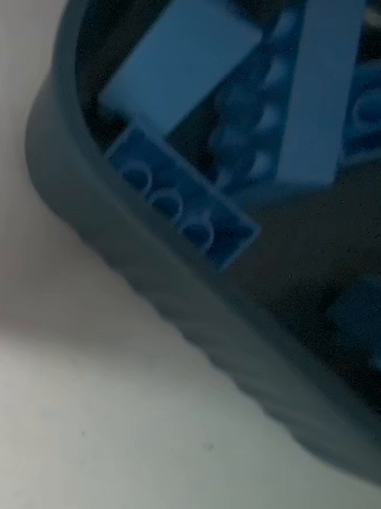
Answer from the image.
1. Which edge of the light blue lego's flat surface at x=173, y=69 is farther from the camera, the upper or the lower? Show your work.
Normal (right, down, forward): x=0.07, y=0.51, z=-0.86
Result: Lower
